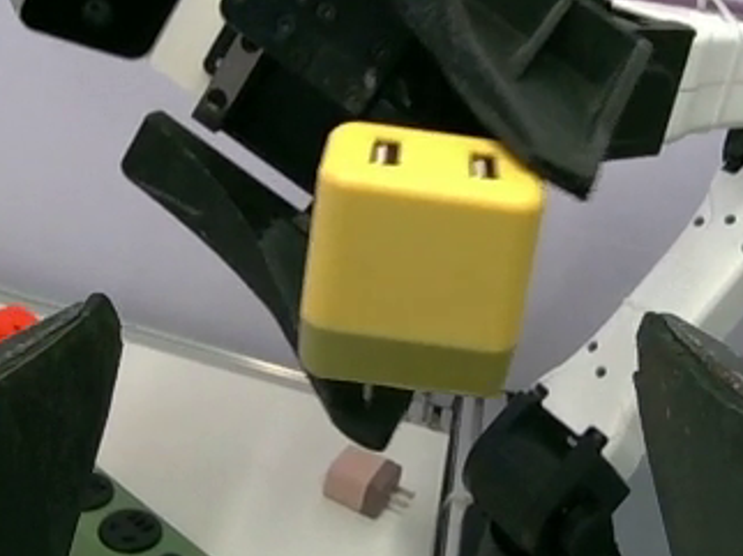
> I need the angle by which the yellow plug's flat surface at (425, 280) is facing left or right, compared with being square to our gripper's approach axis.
Right by 2°.
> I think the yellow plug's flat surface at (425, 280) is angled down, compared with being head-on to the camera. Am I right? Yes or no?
Yes.
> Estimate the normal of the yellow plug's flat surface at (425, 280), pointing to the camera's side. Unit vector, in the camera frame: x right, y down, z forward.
[-0.02, 0.42, -0.91]
